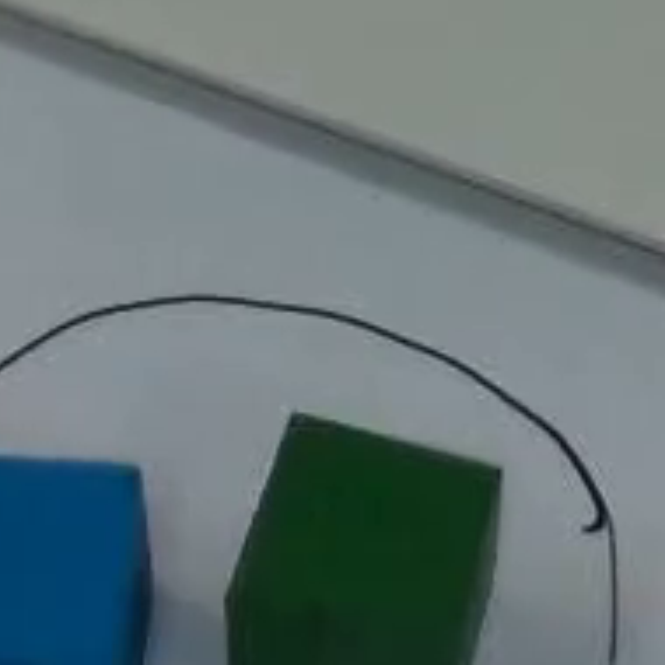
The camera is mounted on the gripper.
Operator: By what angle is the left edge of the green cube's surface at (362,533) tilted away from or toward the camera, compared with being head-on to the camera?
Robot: 3° toward
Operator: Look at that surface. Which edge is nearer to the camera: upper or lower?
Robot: Lower
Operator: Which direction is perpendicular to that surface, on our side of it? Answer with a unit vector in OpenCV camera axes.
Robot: (0.04, -0.58, -0.82)
